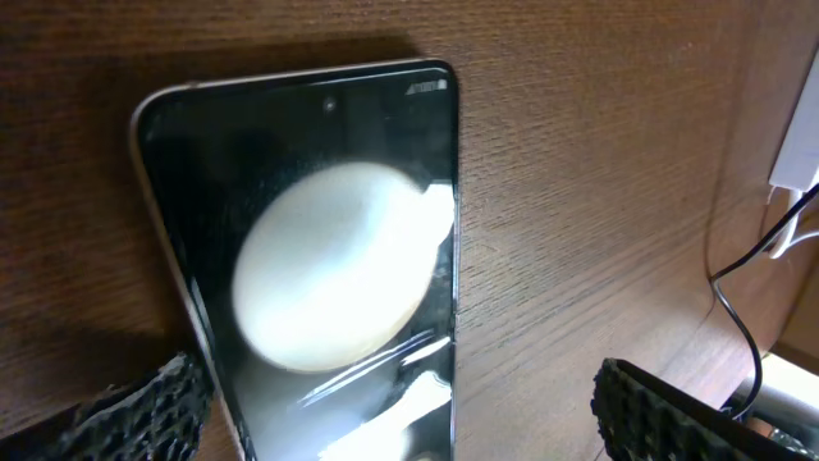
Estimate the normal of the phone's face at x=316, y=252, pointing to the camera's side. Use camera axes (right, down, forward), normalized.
[0.56, 0.34, -0.75]

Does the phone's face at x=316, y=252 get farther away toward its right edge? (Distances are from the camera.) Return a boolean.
True

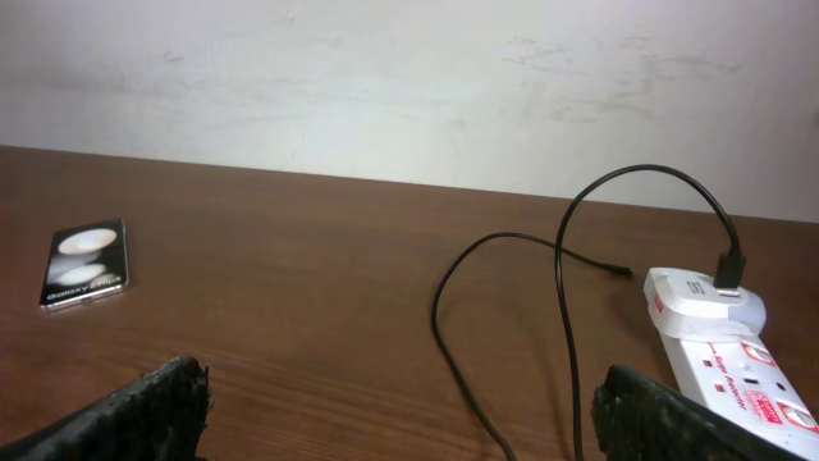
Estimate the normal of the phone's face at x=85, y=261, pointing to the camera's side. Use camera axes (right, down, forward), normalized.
[0.01, -0.86, -0.51]

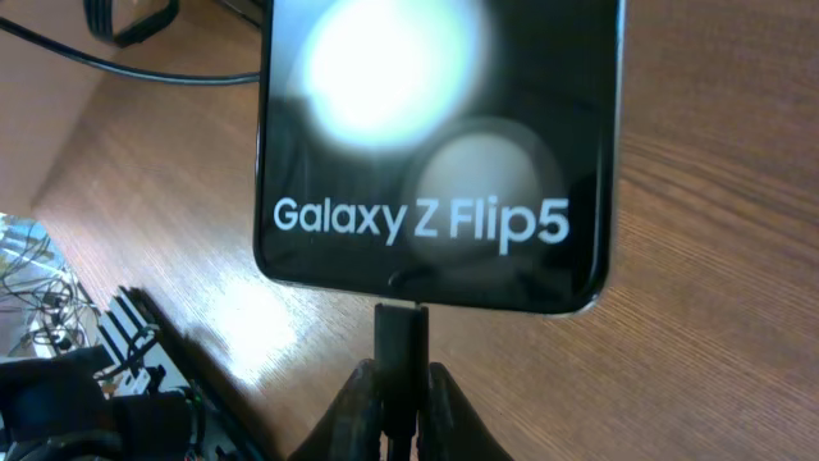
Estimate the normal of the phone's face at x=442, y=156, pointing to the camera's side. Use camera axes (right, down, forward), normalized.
[-0.34, 0.00, -0.94]

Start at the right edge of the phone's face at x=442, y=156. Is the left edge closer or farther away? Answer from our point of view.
Farther away

